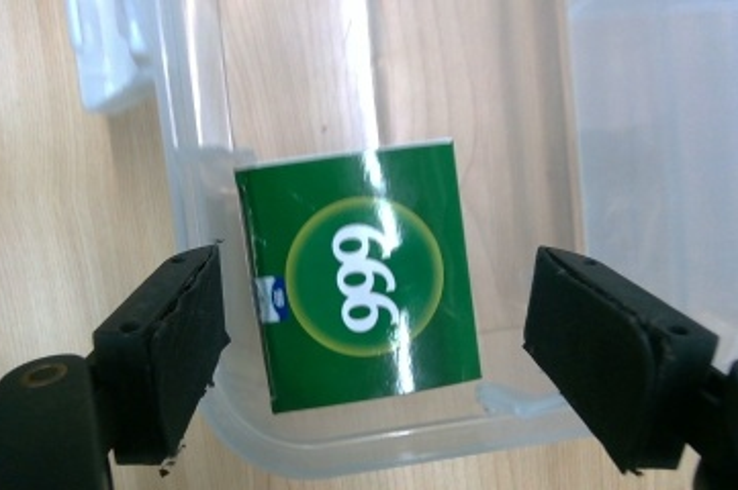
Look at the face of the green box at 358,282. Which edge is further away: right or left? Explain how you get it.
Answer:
Normal (right, down, forward): (0.17, 0.03, -0.98)
Result: right
